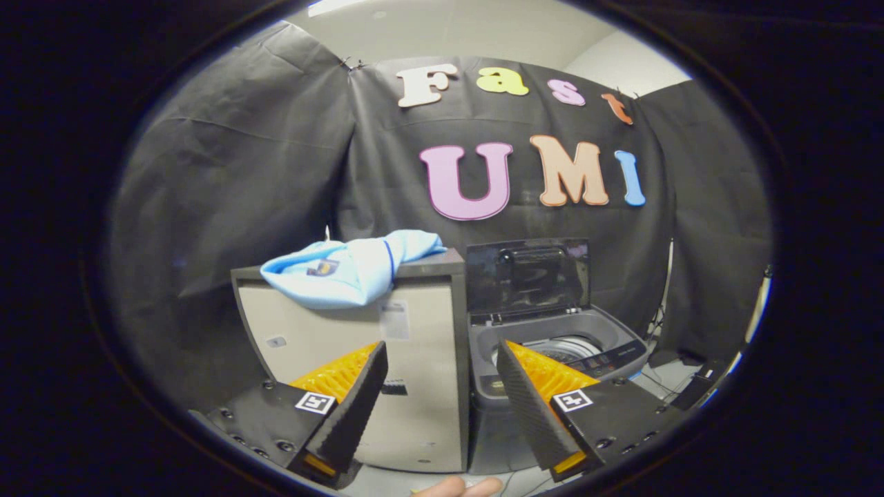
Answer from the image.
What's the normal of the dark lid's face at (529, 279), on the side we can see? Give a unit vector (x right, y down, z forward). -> (-0.06, 0.03, -1.00)
